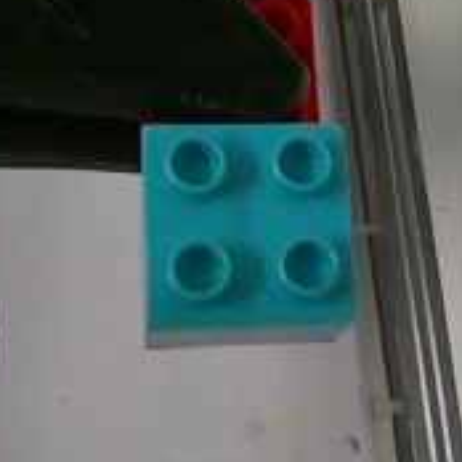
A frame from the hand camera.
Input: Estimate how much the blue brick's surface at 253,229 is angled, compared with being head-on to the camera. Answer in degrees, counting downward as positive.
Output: -14
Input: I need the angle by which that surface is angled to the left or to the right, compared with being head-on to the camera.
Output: Right by 1 degree
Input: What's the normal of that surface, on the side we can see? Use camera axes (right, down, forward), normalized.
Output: [0.00, -0.24, -0.97]
